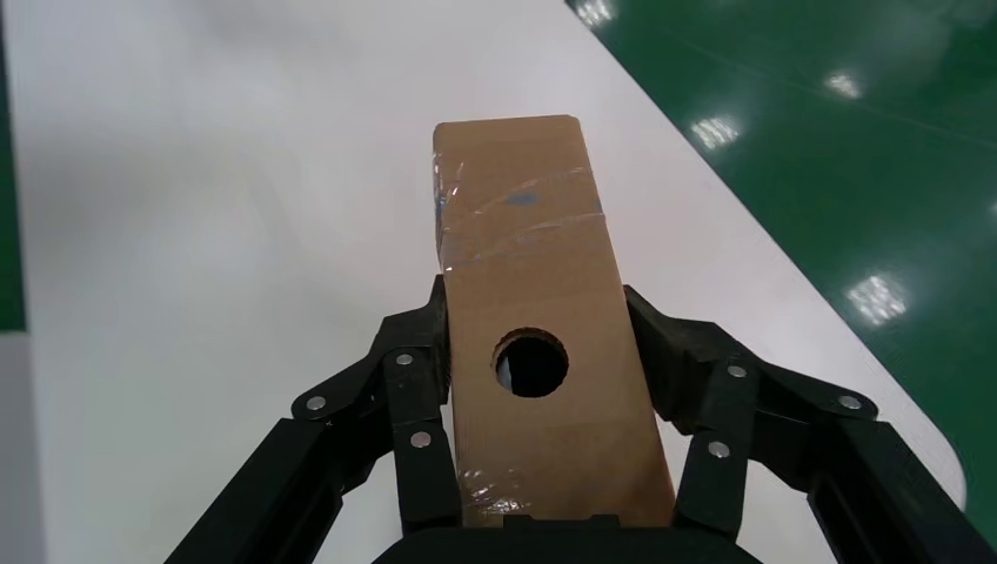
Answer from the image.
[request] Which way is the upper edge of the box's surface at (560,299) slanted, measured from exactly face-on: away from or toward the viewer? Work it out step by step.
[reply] Normal (right, down, forward): (0.00, -0.49, -0.87)
Result: Away
